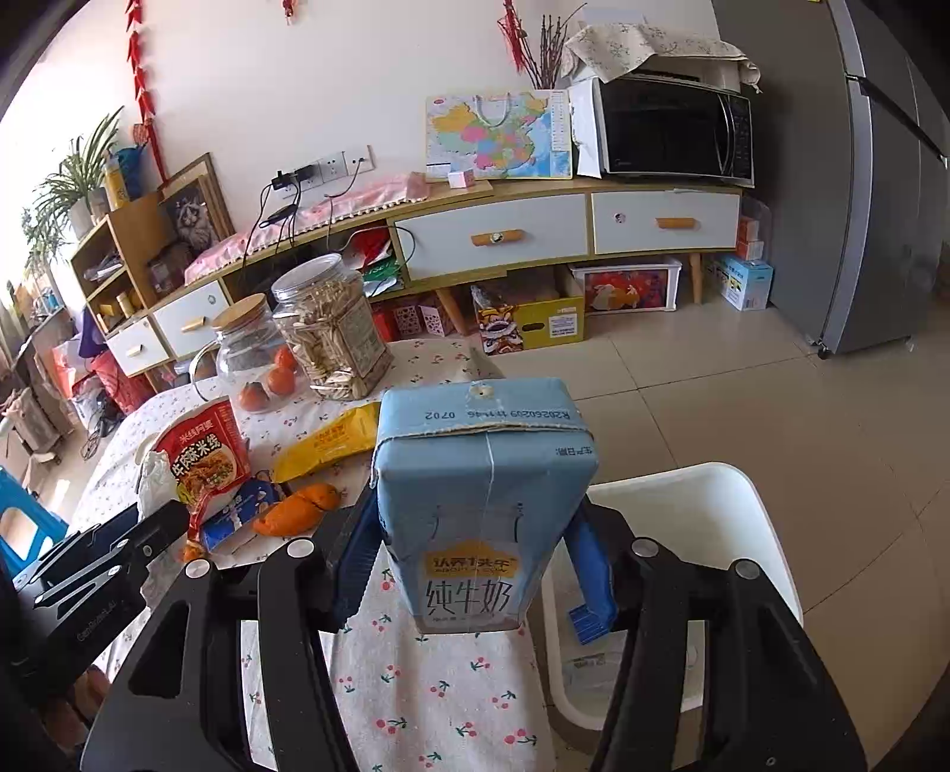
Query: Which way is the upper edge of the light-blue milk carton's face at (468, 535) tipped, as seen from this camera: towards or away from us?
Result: towards
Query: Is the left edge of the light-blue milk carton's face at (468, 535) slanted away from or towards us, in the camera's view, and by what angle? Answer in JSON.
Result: {"direction": "towards", "degrees": 4}
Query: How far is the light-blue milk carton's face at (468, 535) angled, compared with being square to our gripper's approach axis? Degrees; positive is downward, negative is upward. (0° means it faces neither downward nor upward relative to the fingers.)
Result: 16
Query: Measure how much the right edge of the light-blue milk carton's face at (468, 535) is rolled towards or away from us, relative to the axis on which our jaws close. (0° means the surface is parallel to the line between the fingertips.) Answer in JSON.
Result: {"direction": "away", "degrees": 3}
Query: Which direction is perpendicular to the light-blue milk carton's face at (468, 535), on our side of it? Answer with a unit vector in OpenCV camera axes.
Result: [0.05, 0.51, -0.86]
